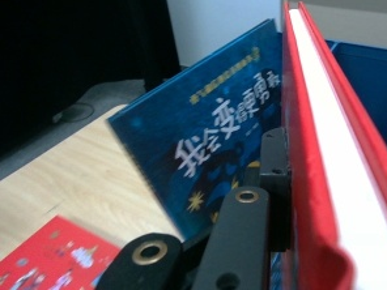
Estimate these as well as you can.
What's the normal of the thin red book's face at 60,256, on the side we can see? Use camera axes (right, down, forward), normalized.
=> (-0.23, -0.75, -0.62)
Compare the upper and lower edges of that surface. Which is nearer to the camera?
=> Lower
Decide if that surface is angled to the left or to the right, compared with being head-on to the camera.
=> Left
